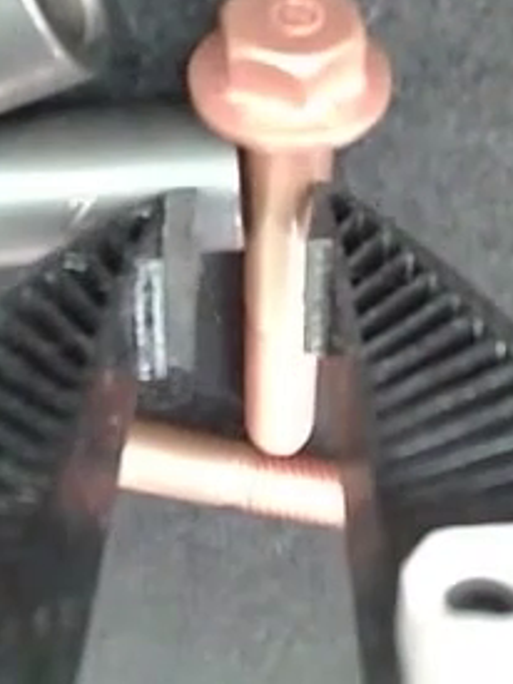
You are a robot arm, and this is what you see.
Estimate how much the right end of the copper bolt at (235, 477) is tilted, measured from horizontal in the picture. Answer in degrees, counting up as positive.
-12
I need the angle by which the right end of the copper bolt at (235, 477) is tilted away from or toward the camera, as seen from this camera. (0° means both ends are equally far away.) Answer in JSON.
{"direction": "away", "degrees": 4}
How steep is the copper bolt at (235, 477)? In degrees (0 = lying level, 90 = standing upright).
0 degrees
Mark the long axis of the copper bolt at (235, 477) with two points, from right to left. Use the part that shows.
(346, 501) and (123, 454)
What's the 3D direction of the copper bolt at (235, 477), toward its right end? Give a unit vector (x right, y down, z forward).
(0.98, 0.21, 0.07)
